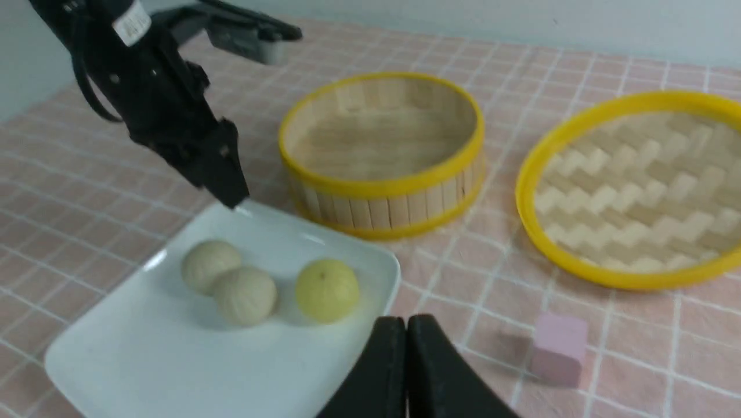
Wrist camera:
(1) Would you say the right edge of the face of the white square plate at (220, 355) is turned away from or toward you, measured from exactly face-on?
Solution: Toward.
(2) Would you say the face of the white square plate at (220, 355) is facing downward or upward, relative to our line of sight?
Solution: Up.
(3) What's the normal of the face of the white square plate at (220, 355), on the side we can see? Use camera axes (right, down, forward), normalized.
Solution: (-0.14, -0.74, -0.65)
